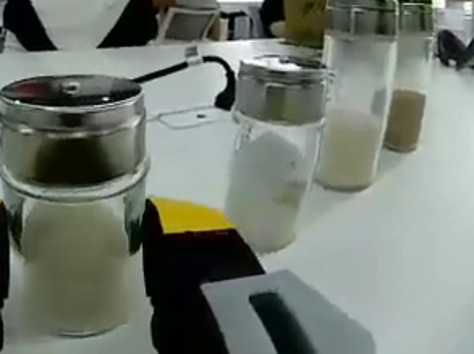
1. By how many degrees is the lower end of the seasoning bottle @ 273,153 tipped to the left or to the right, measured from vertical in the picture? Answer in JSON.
{"direction": "left", "degrees": 6}
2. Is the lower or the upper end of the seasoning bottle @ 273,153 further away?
the lower end
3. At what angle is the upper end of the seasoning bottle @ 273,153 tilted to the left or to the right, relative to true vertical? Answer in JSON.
{"direction": "left", "degrees": 4}
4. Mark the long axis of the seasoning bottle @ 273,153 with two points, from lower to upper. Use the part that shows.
256,250 and 278,55
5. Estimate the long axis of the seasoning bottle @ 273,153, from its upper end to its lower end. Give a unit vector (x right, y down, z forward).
x=-0.07, y=0.91, z=0.41
